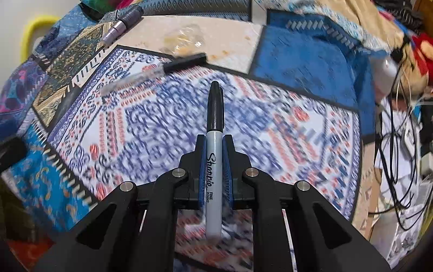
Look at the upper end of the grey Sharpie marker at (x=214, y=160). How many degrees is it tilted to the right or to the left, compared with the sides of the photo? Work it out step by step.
Ends: upper (x=215, y=81); lower (x=212, y=239)
Result: Right by 1°
